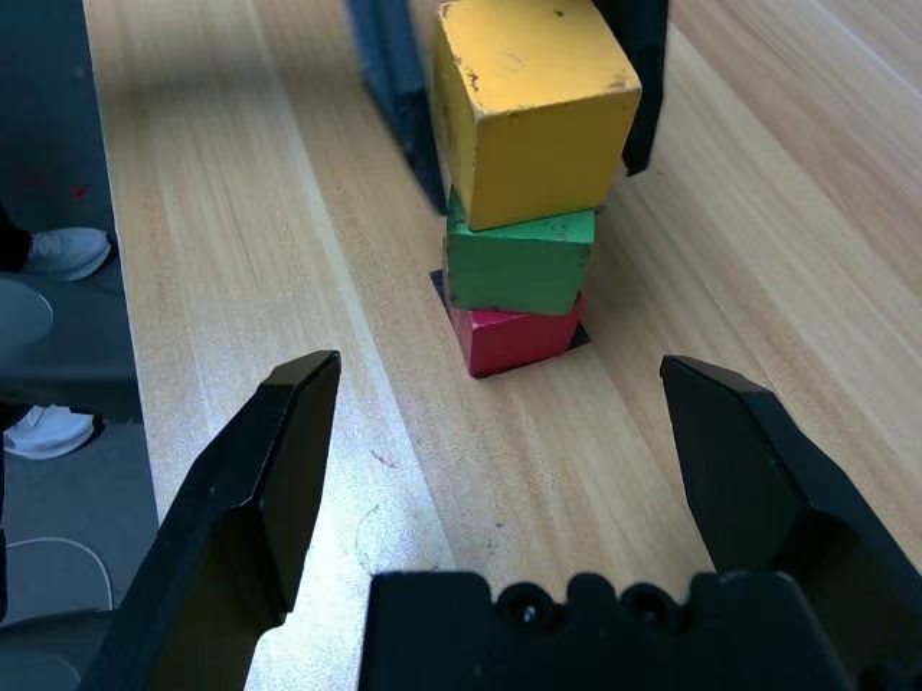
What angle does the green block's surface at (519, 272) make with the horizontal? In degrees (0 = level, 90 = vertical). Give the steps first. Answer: Normal (right, down, forward): (-0.05, 0.90, -0.43)
Up: (0.01, -0.47, -0.88)
Result: 87 deg
